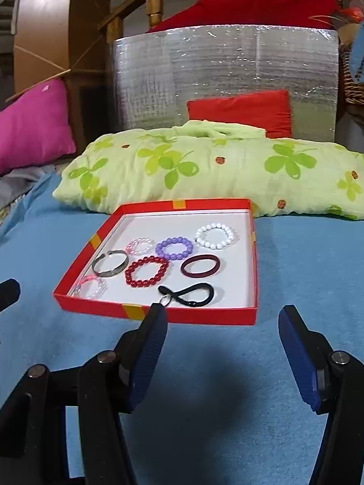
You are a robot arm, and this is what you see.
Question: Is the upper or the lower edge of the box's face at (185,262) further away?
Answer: the upper edge

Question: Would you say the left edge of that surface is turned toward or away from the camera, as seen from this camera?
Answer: away from the camera

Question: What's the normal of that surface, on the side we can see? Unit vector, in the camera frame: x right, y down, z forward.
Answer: x=-0.14, y=-0.81, z=-0.57

